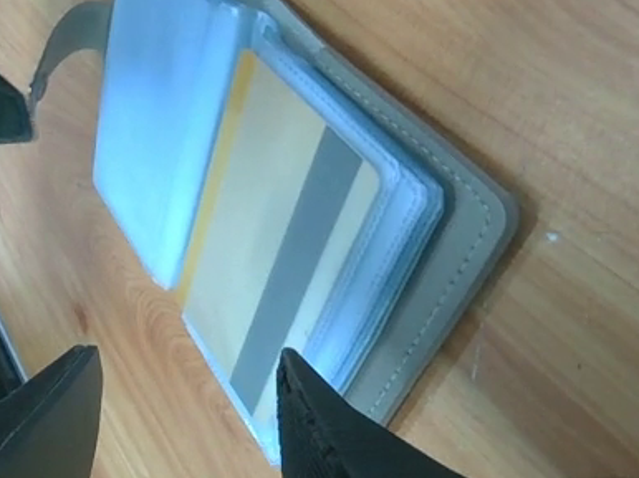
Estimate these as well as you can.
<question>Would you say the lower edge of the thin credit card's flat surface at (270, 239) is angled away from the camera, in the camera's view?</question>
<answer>yes</answer>
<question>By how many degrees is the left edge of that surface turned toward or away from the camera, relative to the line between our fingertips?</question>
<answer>away by 59°</answer>
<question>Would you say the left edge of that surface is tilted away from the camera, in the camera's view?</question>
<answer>yes</answer>
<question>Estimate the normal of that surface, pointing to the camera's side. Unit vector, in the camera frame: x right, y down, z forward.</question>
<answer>x=-0.77, y=0.15, z=-0.62</answer>
